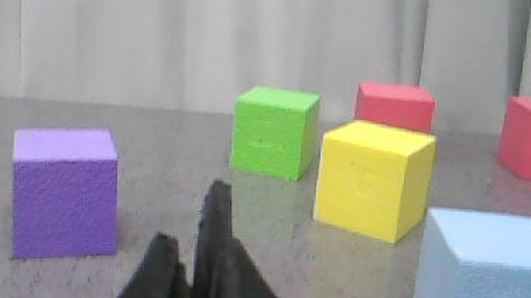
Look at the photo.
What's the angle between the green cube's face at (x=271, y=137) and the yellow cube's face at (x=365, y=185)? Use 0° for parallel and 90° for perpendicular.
14°.

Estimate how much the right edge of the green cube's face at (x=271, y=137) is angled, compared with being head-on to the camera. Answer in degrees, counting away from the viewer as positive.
-16

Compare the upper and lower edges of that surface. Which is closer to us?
Upper.

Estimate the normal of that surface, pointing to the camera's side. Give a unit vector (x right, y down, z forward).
(-0.27, 0.27, -0.92)

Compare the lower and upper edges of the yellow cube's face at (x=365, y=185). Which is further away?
Lower.

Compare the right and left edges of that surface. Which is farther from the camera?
Left.

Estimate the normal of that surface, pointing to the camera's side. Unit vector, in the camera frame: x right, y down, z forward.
(-0.50, 0.21, -0.84)

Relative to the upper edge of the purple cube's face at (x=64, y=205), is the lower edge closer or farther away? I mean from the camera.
Farther away.

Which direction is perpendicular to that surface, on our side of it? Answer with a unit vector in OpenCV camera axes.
(0.34, 0.28, -0.90)

